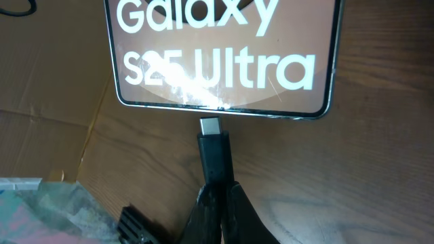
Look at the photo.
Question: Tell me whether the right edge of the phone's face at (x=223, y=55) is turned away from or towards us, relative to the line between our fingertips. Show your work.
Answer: Normal (right, down, forward): (-0.30, 0.29, -0.91)
Line between the fingertips: (1.00, 0.01, 0.00)
Result: towards

